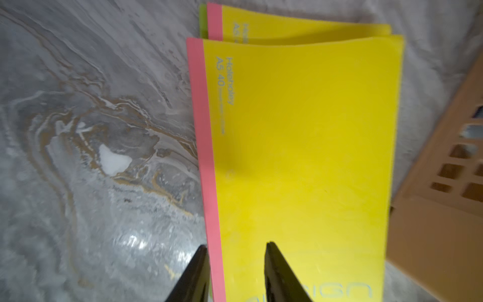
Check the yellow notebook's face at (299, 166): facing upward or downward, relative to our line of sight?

Down

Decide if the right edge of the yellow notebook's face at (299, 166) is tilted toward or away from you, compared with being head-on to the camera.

Away

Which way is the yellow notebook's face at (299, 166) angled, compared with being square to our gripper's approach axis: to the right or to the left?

Right

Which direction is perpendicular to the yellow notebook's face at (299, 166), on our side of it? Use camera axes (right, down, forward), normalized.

[0.18, 0.13, -0.97]

